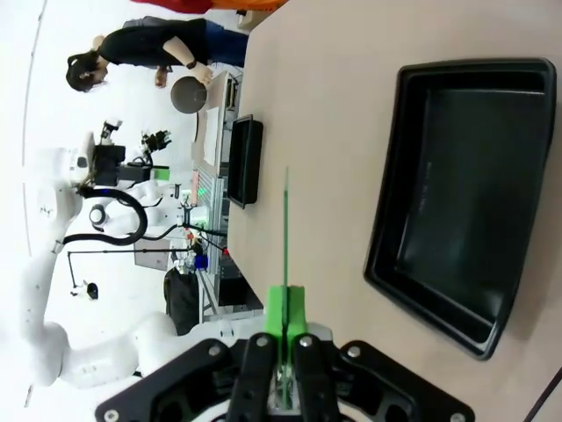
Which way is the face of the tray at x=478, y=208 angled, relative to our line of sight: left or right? Left
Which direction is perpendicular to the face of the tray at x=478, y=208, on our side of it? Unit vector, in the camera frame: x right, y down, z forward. x=-0.91, y=-0.03, z=-0.42
